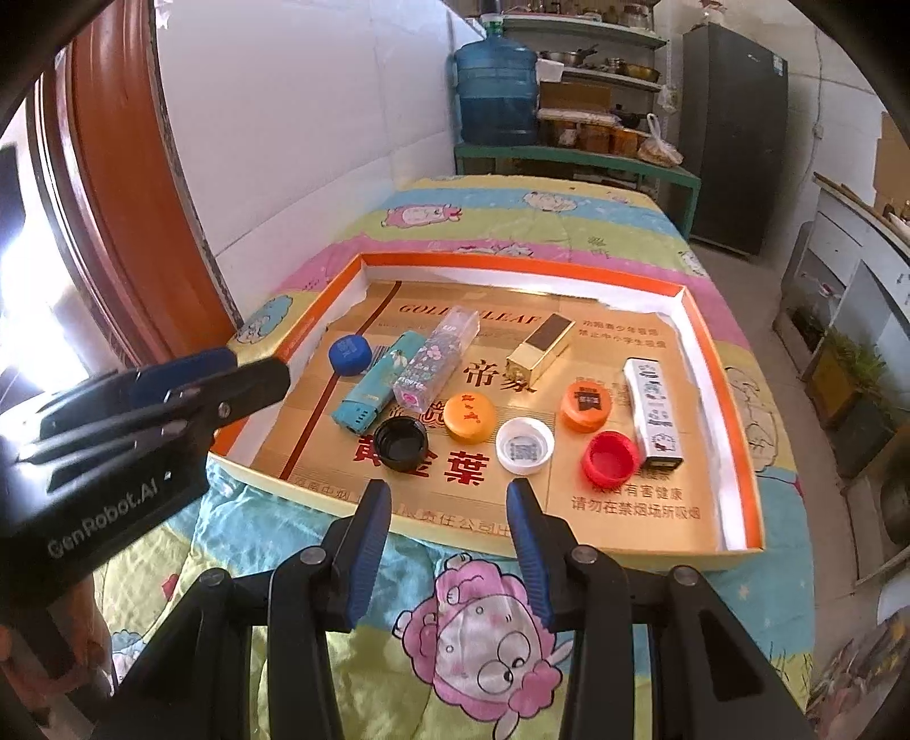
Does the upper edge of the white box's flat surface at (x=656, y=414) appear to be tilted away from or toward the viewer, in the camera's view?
Away from the viewer
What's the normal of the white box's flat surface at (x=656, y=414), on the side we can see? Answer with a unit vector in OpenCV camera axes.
[-0.07, -0.69, -0.72]
